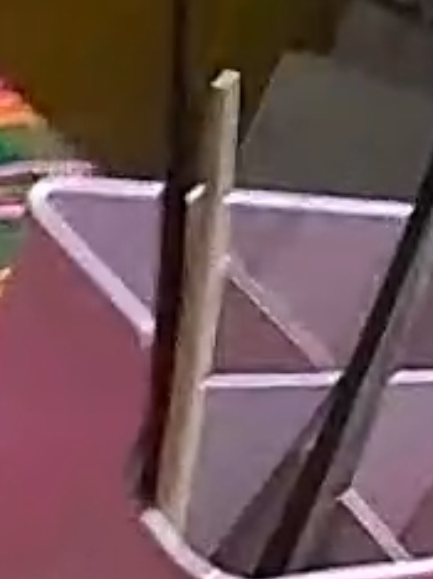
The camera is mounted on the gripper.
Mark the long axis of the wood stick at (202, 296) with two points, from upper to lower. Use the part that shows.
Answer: (228, 69) and (167, 523)
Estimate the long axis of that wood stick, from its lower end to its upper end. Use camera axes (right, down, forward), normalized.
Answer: (0.14, -0.88, -0.46)
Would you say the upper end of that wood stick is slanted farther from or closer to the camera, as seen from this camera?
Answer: Closer
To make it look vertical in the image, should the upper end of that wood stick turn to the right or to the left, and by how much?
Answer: Turn it 8 deg left
